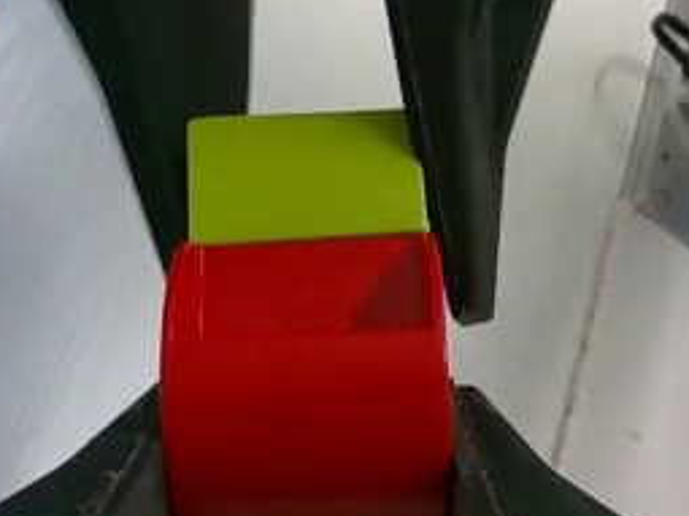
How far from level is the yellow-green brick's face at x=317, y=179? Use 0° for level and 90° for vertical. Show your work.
Normal (right, down, forward): x=0.03, y=-0.49, z=-0.87
Up: x=0.54, y=-0.25, z=-0.80
Result: 32°

